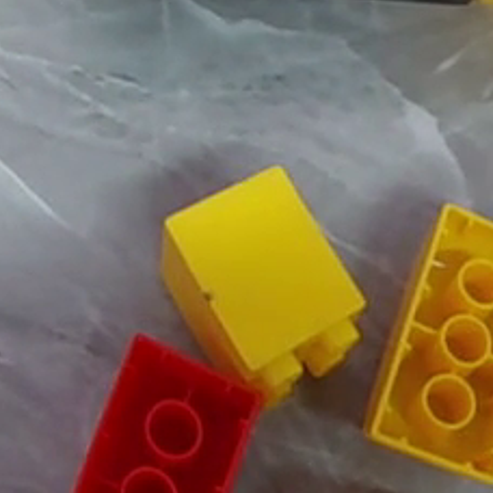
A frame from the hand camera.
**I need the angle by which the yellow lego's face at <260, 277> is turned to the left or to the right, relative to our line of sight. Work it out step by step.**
Normal (right, down, forward): (0.13, -0.38, -0.92)
Result: To the right by 9 degrees.

